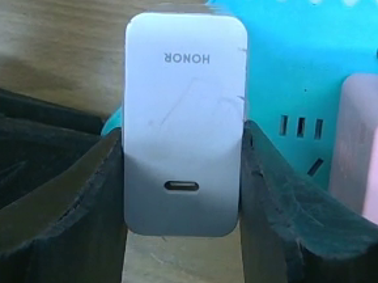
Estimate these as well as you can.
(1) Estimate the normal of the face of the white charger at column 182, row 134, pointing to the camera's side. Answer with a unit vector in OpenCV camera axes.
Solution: x=-0.01, y=0.21, z=-0.98
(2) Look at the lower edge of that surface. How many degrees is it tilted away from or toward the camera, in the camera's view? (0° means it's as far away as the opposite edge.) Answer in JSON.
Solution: {"direction": "away", "degrees": 11}
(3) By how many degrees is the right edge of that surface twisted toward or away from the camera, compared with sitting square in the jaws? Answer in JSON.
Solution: {"direction": "away", "degrees": 1}
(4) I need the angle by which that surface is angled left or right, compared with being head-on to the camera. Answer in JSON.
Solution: {"direction": "left", "degrees": 1}
